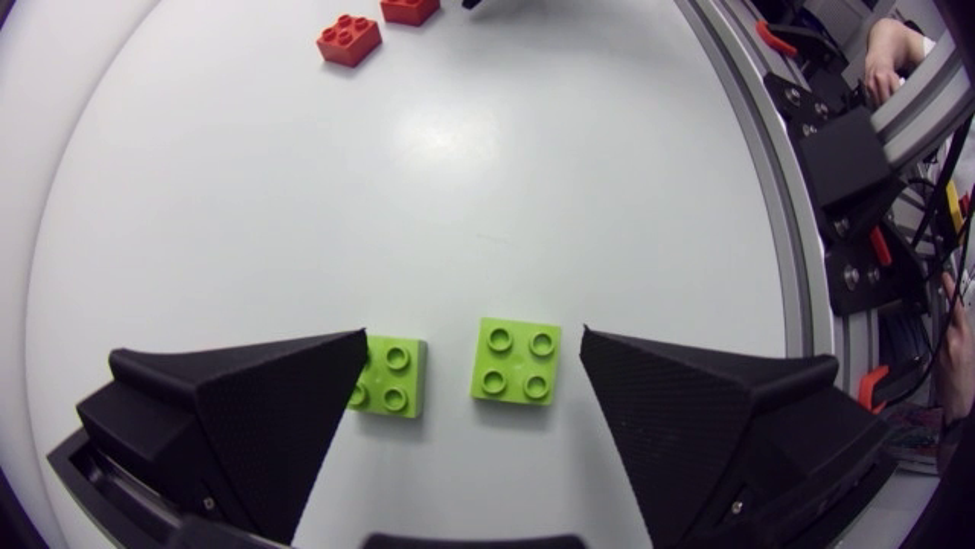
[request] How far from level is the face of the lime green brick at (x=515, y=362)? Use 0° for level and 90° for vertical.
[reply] 2 degrees
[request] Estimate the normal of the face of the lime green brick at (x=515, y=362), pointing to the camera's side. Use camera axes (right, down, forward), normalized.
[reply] [0.01, -0.20, -0.98]
